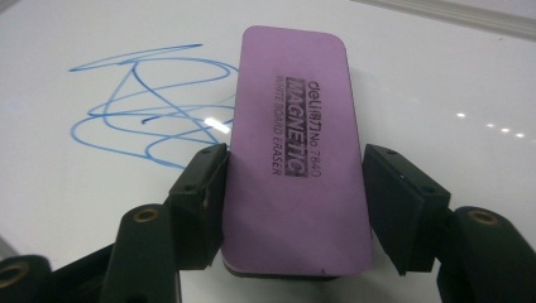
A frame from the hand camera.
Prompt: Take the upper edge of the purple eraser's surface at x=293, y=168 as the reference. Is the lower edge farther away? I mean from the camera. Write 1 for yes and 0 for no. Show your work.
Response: Normal (right, down, forward): x=0.04, y=-0.41, z=-0.91
Result: 0

